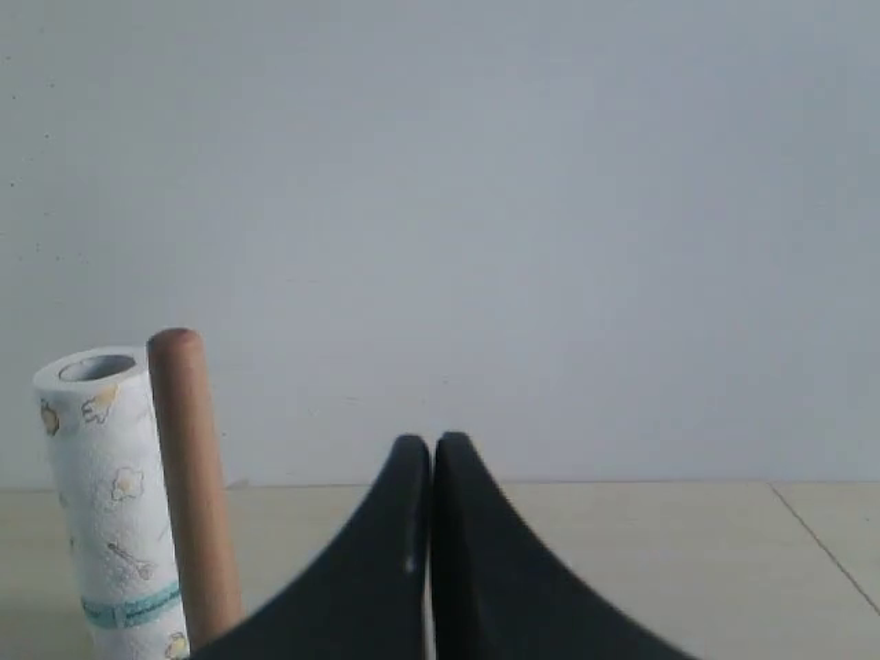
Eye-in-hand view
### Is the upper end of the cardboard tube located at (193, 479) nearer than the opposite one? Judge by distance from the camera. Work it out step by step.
Ends: upper (170, 328); lower (218, 642)
Axis, lower to upper (right, down, forward): [-0.03, -0.94, -0.33]
Result: yes

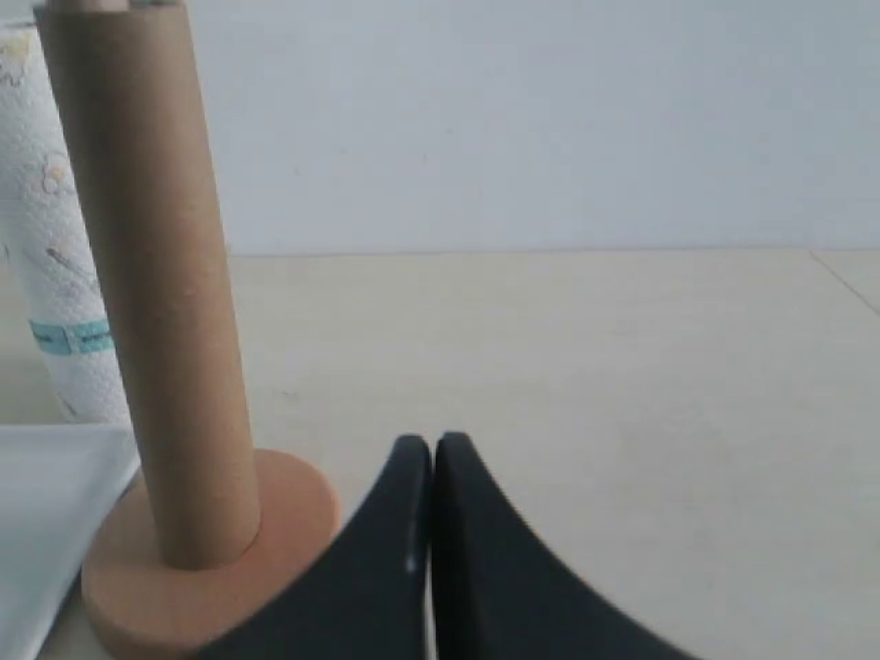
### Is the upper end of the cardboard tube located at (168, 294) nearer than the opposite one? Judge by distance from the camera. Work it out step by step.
Ends: upper (115, 5); lower (216, 566)
Axis, lower to upper (right, down, forward): [0.03, -0.86, -0.51]
Result: yes

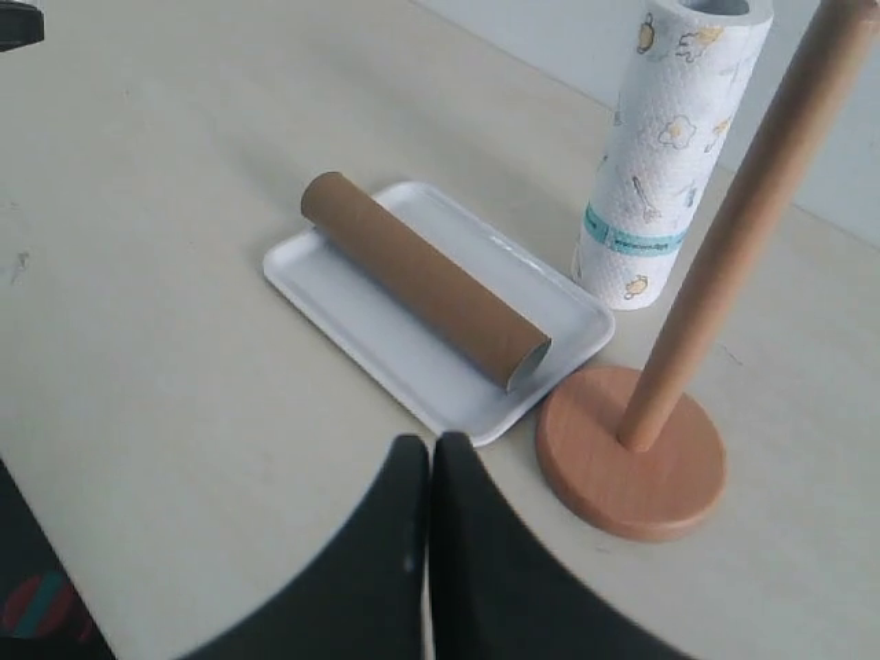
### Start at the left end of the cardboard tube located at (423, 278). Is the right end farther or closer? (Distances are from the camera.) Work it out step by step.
Ends: right (533, 372); left (311, 183)
Axis, left to right (right, down, forward): [0.69, 0.61, -0.40]
Result: closer

